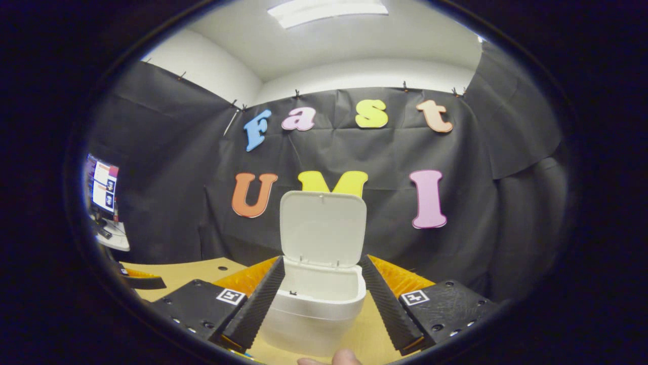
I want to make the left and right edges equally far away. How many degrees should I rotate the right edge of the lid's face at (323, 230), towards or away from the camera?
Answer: Turn it away from the camera by 12 deg
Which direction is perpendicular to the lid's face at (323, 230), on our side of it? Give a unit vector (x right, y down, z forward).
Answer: [-0.20, -0.15, -0.97]
